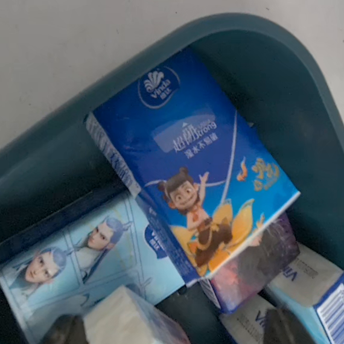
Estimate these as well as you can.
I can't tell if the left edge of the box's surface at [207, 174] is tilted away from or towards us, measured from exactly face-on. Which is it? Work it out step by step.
Normal (right, down, forward): x=0.34, y=-0.03, z=-0.94
Result: towards us
